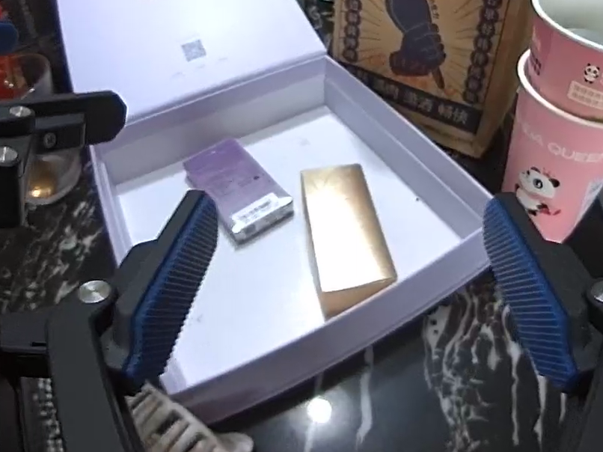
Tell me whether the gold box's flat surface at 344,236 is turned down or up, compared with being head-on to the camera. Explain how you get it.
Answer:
Normal (right, down, forward): x=-0.09, y=-0.60, z=-0.80
Result: up
